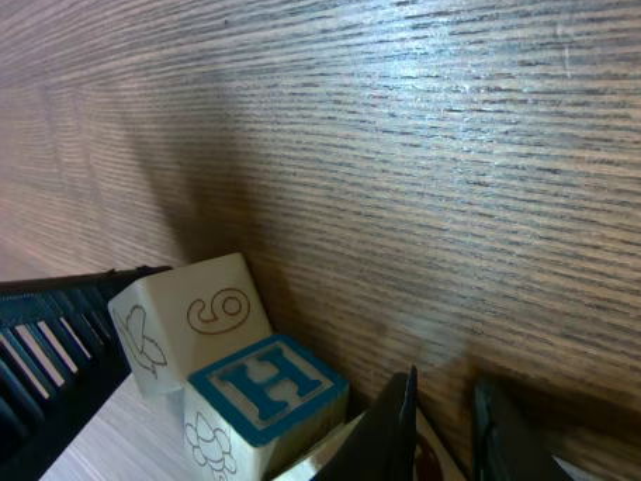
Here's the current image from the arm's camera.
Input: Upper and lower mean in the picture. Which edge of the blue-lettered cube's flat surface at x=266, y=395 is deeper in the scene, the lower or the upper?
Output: The upper edge.
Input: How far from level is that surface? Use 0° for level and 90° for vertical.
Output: 86 degrees.
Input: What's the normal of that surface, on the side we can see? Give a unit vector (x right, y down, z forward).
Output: (0.08, -0.86, -0.51)
